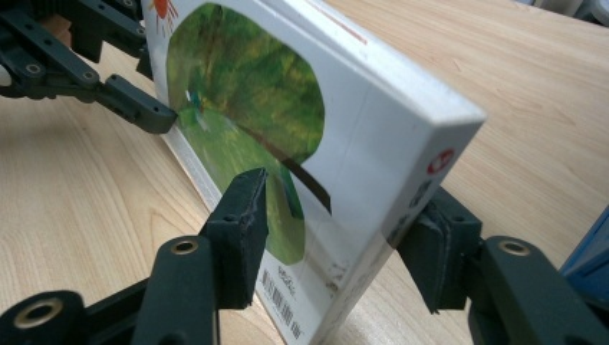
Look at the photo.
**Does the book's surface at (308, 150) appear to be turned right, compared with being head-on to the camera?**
no

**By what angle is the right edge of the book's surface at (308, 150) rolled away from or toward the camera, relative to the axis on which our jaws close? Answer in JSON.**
{"direction": "toward", "degrees": 50}

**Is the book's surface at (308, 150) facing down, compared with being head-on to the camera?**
yes

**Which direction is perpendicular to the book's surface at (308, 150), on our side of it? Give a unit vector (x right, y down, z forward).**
[-0.77, 0.24, -0.60]

